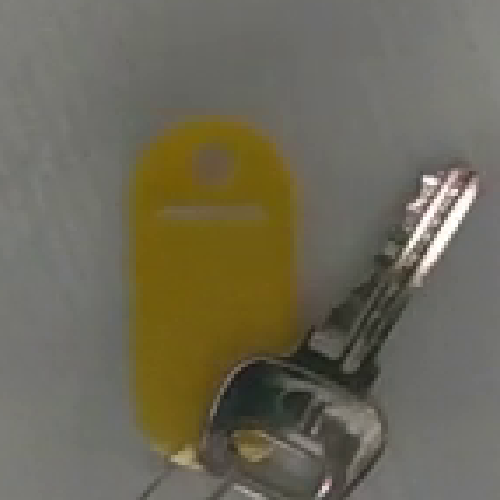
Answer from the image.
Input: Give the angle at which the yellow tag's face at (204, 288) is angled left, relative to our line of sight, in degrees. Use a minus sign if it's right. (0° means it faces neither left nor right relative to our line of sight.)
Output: 6
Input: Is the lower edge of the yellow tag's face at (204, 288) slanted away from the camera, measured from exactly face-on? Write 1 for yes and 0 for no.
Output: 1
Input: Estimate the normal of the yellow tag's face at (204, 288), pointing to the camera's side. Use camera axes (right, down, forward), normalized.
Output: (-0.06, 0.17, -0.98)
